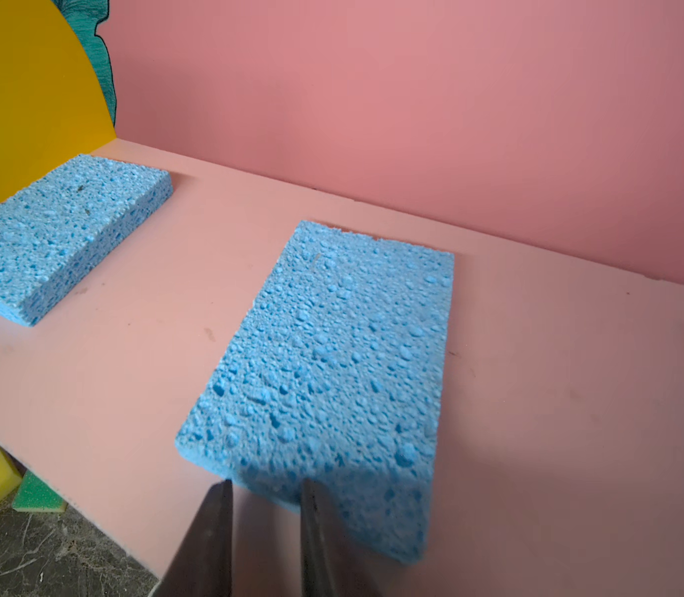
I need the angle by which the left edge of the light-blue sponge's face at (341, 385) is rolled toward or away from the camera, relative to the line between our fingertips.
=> 2 degrees away.
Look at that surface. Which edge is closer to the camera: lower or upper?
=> Lower.
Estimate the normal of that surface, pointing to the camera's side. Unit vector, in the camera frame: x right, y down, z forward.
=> x=0.14, y=-0.70, z=-0.70
